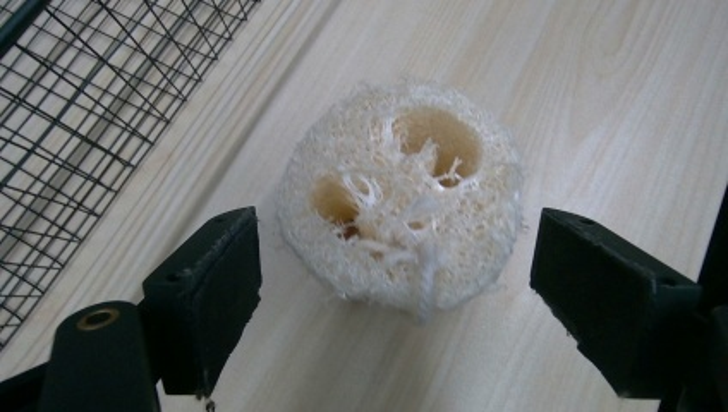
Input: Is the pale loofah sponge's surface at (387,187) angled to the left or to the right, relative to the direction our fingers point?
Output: to the left
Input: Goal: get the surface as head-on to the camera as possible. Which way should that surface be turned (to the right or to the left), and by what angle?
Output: turn it 4 degrees to the right
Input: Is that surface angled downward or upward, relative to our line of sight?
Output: upward
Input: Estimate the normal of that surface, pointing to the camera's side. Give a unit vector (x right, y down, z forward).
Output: x=-0.11, y=-0.45, z=-0.89
